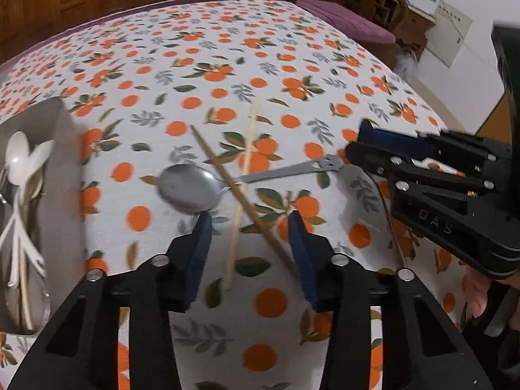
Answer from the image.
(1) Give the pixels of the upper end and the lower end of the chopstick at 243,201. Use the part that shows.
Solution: 190,124 and 298,275
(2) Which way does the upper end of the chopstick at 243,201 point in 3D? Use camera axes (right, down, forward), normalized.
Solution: (-0.57, -0.75, 0.32)
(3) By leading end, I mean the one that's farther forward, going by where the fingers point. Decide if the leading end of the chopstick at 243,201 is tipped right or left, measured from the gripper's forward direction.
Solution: left
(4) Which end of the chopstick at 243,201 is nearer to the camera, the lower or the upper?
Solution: lower
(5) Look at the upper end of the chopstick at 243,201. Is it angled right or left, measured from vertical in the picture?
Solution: left
